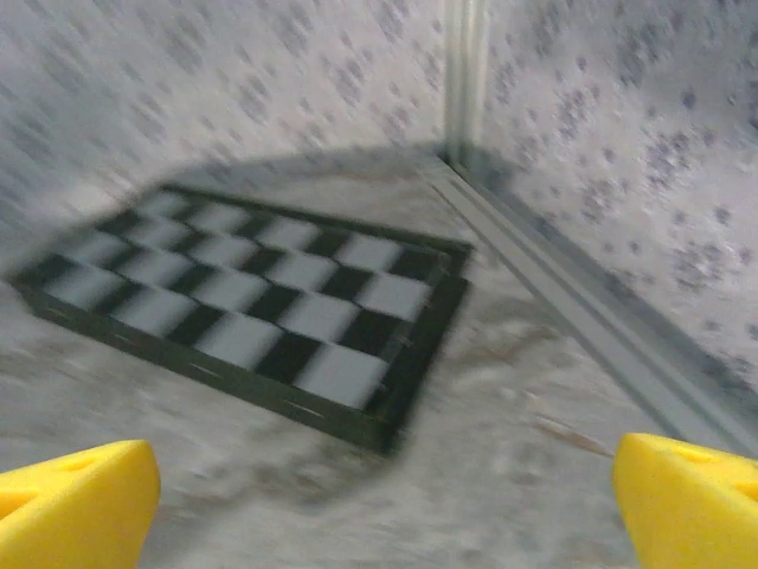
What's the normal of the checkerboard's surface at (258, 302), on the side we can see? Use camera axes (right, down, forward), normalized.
[-0.06, -0.76, -0.64]
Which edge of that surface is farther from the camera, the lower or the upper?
Upper.
